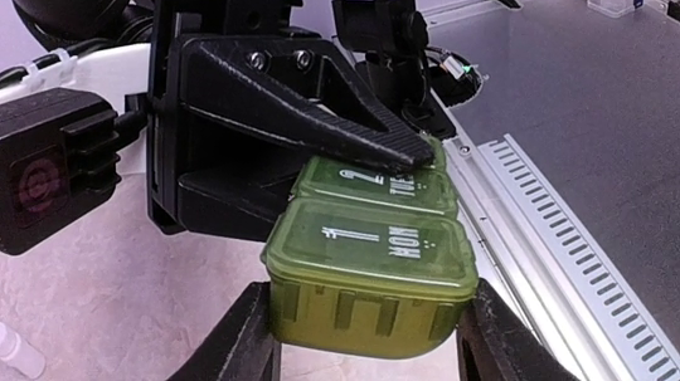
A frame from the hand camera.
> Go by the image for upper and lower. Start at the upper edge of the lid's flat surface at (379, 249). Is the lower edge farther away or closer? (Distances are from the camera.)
closer
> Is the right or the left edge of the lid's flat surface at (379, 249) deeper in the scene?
the right edge
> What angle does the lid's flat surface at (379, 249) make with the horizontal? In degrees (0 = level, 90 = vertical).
27 degrees
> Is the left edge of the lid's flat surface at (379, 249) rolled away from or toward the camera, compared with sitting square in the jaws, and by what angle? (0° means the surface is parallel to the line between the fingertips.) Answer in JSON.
{"direction": "toward", "degrees": 11}
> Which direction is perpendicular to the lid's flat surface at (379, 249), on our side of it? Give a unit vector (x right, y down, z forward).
(0.15, -0.87, -0.48)
